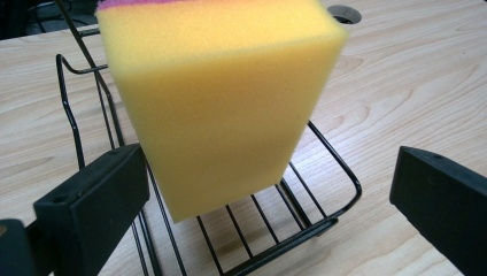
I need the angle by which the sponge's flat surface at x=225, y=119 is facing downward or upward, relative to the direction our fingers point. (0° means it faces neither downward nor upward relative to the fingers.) Downward by 37 degrees.
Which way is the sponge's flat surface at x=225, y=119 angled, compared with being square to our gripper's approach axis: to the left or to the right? To the right.
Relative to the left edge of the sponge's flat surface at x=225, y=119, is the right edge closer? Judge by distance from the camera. No.
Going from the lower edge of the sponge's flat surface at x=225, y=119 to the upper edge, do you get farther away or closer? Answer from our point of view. Closer.
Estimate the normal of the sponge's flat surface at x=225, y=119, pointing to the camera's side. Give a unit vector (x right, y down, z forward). (0.30, 0.77, -0.56)
